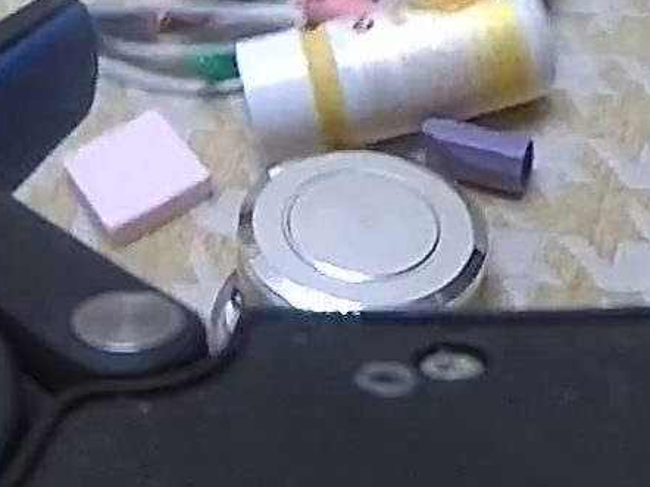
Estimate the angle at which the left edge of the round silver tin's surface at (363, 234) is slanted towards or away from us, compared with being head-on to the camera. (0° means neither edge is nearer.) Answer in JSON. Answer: {"direction": "towards", "degrees": 2}
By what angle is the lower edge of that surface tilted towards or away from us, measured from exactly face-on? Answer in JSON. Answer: {"direction": "towards", "degrees": 43}
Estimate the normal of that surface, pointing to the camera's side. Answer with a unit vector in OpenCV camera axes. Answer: x=0.01, y=-0.68, z=-0.73
